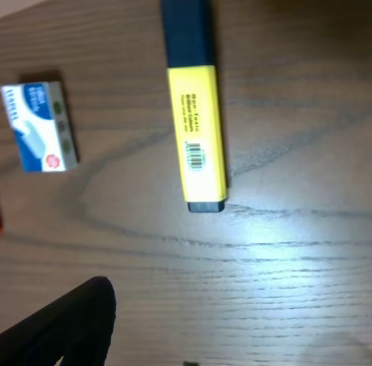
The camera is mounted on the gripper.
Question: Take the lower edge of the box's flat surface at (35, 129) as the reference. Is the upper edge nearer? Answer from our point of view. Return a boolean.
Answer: true

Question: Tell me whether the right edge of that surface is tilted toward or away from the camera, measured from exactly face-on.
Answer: toward the camera

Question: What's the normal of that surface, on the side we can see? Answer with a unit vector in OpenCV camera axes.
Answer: x=-0.29, y=0.31, z=-0.91

